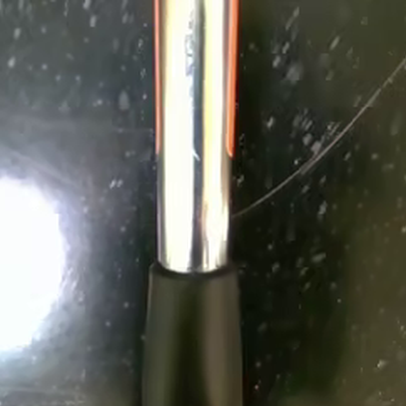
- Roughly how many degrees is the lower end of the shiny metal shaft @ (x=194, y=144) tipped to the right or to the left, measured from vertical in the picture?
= 0 degrees
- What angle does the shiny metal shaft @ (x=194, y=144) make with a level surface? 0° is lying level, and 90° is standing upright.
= 2 degrees
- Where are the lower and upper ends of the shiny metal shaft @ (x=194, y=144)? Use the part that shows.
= (x=193, y=271) and (x=194, y=0)
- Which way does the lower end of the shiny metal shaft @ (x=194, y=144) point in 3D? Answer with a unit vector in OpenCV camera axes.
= [0.00, 0.99, 0.10]
